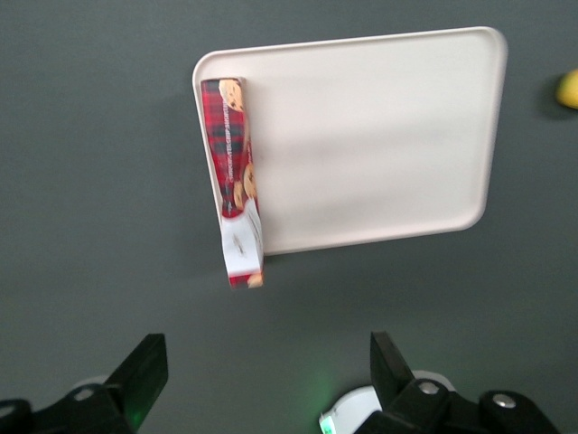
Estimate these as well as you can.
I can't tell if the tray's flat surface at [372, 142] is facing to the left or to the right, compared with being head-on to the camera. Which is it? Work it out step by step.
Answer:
Normal (right, down, forward): (0.09, 0.38, -0.92)
Result: Right.
